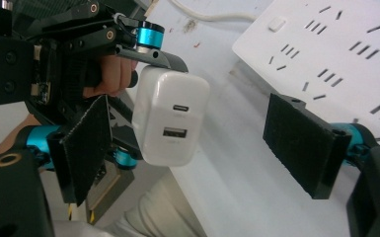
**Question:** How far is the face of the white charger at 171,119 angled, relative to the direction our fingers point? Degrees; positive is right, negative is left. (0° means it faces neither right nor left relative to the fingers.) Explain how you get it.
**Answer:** Normal (right, down, forward): (0.22, 0.30, -0.93)
Fingers: (-0.09, -0.31, 0.95)
Result: 8

